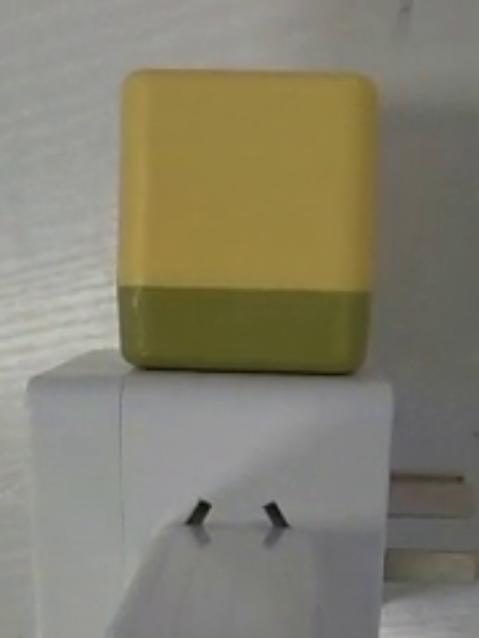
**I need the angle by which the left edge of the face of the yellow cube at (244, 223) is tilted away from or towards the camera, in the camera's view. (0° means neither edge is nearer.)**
0 deg

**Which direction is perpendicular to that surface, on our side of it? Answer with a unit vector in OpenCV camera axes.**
(0.00, -0.05, -1.00)

